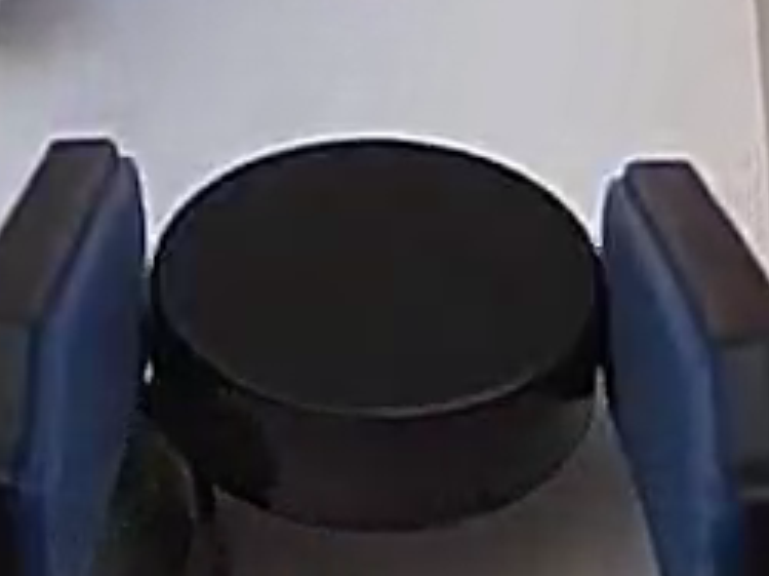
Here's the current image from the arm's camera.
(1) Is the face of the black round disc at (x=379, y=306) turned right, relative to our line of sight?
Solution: No
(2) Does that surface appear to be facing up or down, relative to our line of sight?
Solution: Up
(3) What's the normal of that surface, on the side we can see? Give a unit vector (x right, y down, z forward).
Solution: (-0.16, -0.69, -0.71)
